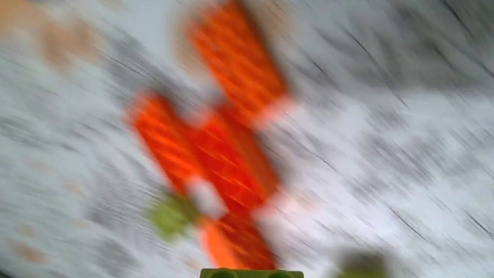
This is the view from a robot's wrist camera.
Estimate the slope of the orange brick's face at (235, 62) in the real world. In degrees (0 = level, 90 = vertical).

3°

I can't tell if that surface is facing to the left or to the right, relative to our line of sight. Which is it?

To the left

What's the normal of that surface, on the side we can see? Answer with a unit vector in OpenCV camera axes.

[-0.45, 0.20, -0.87]

